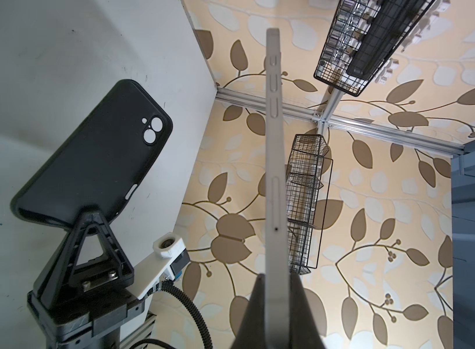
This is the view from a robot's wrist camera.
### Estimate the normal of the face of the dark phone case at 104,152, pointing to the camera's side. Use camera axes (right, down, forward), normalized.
(0.70, 0.40, -0.59)

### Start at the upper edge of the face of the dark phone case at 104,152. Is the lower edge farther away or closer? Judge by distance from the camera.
farther away

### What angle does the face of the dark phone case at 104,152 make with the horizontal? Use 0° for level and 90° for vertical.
28°

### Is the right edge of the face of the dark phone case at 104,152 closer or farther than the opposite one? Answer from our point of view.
farther

